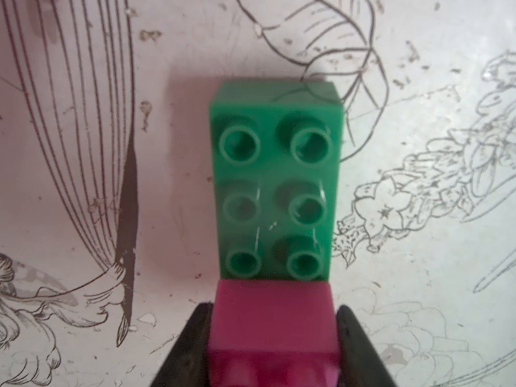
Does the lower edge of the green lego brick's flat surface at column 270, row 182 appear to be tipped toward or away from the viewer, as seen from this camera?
away

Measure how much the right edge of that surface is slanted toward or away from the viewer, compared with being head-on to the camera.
2° toward

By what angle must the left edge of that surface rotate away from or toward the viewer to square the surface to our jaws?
turn it 1° toward the viewer

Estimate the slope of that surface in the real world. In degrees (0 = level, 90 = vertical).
4°

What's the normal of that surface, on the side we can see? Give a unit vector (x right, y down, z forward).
[-0.06, 0.50, -0.86]

